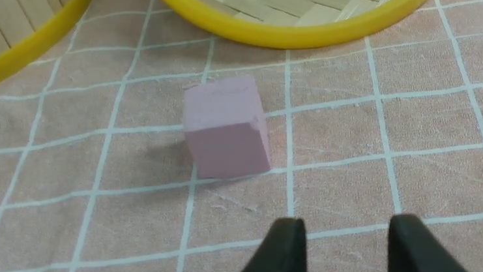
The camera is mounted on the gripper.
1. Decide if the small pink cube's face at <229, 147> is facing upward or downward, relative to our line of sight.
Downward.
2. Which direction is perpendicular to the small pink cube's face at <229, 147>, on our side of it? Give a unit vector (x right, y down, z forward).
(-0.03, 0.72, -0.70)
